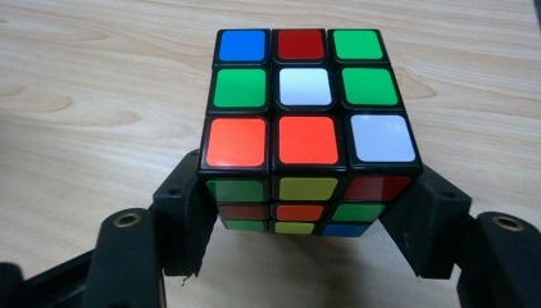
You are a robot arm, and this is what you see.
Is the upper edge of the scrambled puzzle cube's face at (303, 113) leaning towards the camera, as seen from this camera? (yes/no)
no
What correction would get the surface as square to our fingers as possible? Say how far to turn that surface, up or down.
turn it down by 45°
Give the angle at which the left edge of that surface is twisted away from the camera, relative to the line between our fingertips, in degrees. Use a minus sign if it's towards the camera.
2
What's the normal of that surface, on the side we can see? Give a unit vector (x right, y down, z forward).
(-0.02, -0.46, -0.89)
